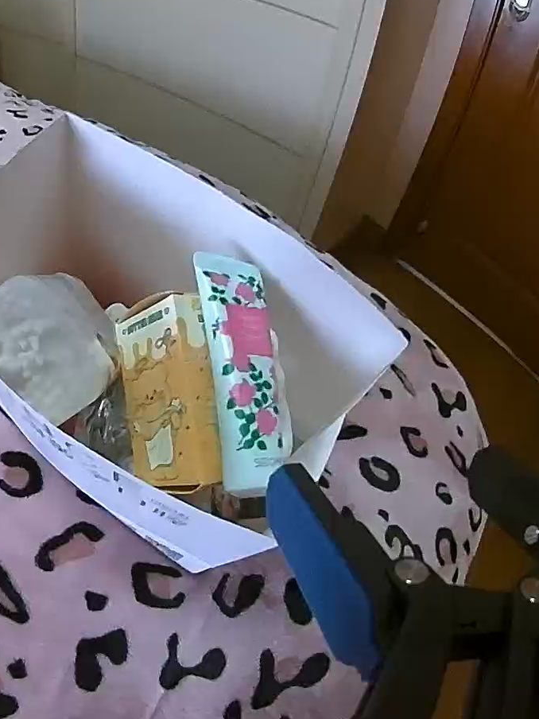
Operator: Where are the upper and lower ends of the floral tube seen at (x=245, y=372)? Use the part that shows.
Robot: (x=223, y=249) and (x=262, y=496)
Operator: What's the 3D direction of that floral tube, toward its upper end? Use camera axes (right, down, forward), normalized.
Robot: (-0.18, -0.92, 0.35)
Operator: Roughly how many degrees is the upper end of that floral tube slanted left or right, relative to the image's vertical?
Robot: 9 degrees left
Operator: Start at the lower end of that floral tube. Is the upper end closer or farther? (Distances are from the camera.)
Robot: farther
